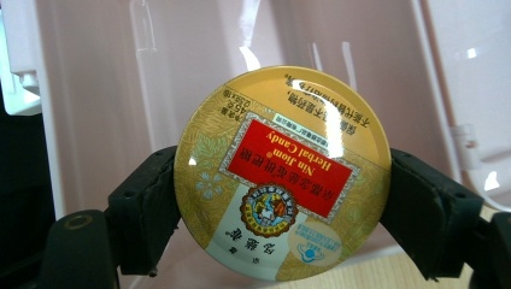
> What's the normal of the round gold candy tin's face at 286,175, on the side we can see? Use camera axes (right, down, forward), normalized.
[0.04, 0.07, -1.00]
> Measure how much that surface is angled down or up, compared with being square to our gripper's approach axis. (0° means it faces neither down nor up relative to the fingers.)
up by 14°
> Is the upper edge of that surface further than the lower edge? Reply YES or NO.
NO
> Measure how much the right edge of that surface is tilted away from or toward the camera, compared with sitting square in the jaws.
away from the camera by 2°
